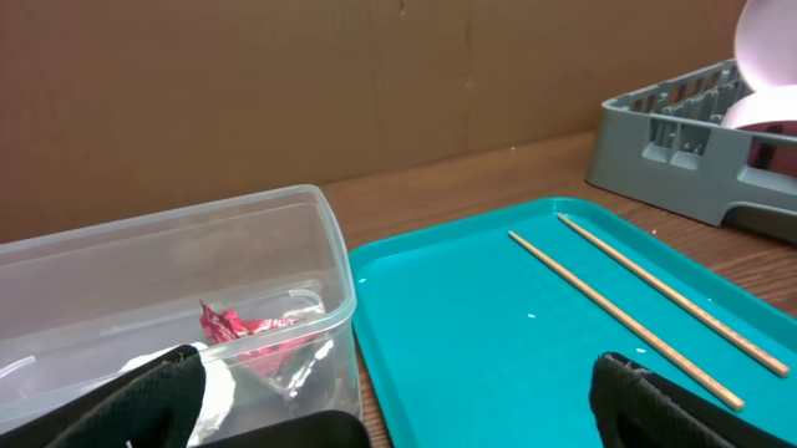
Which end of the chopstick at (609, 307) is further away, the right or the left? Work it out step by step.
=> Ends: left (510, 231); right (742, 407)
Axis, right to left (right, down, forward): [-0.38, -0.44, 0.82]
Result: left
